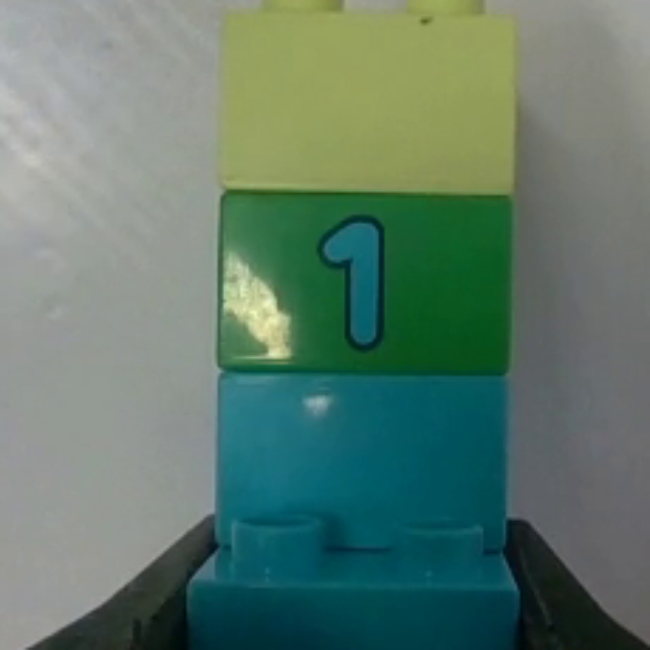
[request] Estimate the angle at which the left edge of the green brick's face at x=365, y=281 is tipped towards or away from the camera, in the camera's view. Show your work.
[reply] Normal (right, down, forward): (-0.05, 0.01, -1.00)
Result: Away by 1°.
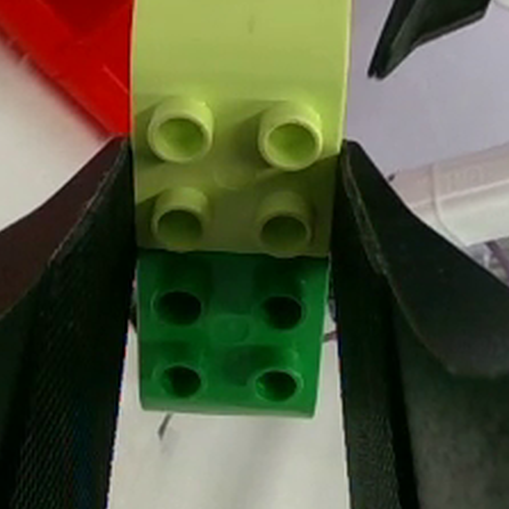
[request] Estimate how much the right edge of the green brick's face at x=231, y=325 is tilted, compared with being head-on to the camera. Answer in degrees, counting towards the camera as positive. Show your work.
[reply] Normal (right, down, forward): (-0.04, 0.55, -0.84)
Result: 4
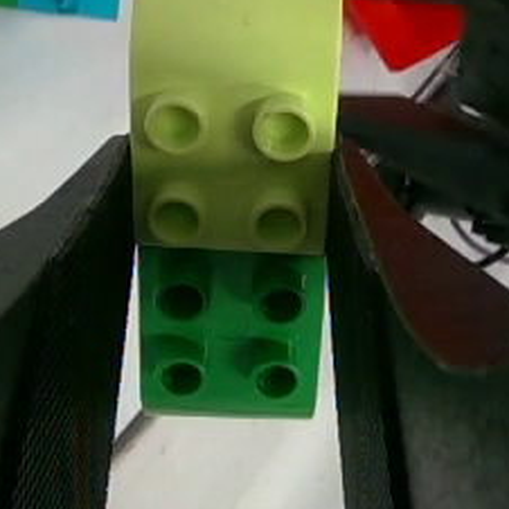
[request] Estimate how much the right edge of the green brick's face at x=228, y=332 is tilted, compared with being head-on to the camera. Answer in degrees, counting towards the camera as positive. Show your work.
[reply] Normal (right, down, forward): (0.08, 0.56, -0.82)
Result: -4
